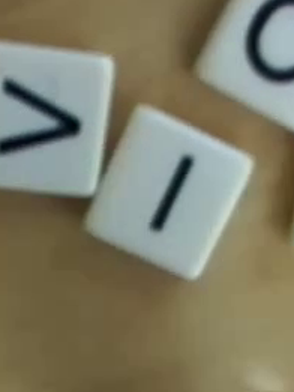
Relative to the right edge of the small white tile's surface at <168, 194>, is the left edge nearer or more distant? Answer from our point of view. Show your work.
Normal (right, down, forward): [0.18, 0.09, -0.98]
Result: Nearer
